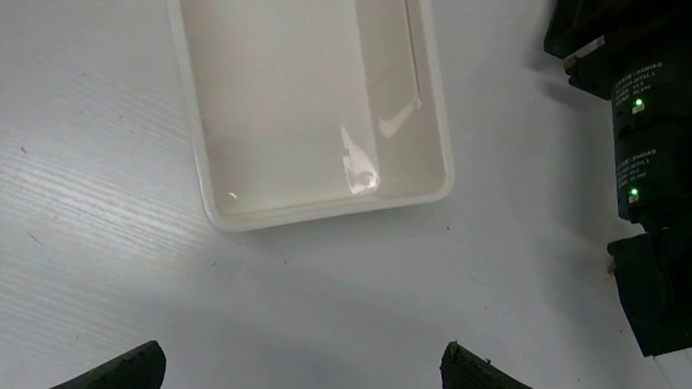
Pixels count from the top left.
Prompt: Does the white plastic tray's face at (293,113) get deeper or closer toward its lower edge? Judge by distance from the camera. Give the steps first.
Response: Normal (right, down, forward): x=0.28, y=-0.11, z=-0.95
Result: closer

